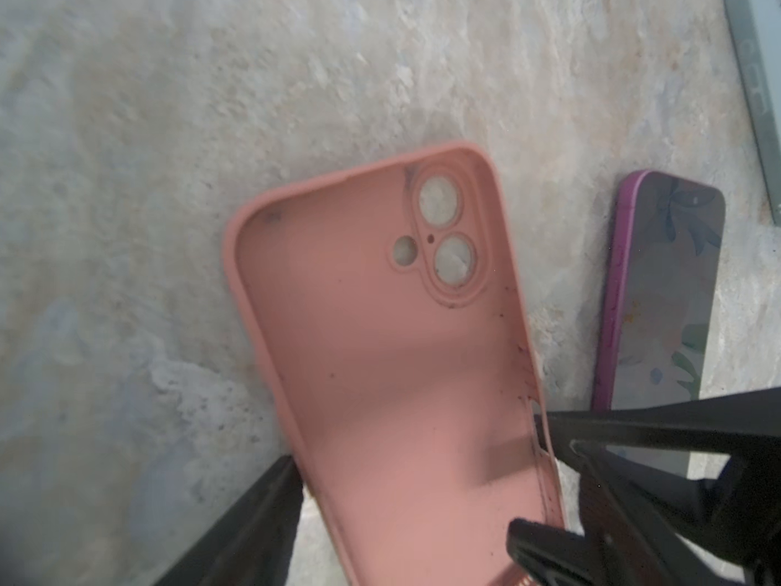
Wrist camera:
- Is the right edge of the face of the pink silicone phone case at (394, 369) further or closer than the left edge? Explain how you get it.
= Normal (right, down, forward): [0.38, 0.15, -0.91]
Result: further
